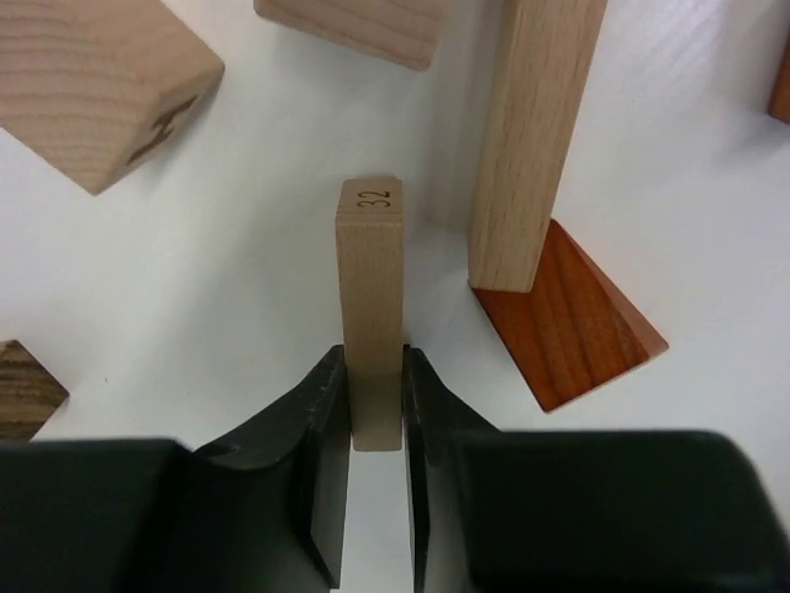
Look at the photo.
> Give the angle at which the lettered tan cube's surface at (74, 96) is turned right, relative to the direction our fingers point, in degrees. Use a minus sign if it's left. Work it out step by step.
Normal (right, down, forward): [-0.09, 0.58, -0.81]
Fingers: [0.00, -0.76, 0.65]
Result: -6
